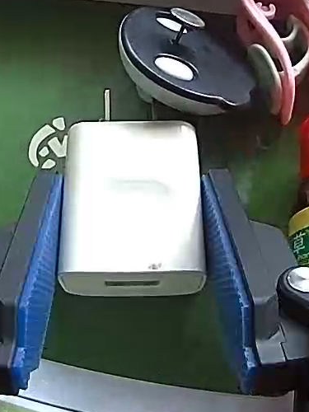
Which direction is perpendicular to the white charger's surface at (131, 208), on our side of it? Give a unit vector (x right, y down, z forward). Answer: (0.06, -0.41, -0.91)
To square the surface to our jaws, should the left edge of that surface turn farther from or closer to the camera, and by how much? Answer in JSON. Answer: {"turn": "none", "degrees": 0}
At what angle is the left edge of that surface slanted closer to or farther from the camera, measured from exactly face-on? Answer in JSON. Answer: {"direction": "closer", "degrees": 1}
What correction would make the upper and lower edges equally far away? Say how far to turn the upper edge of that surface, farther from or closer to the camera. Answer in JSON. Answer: {"turn": "closer", "degrees": 24}
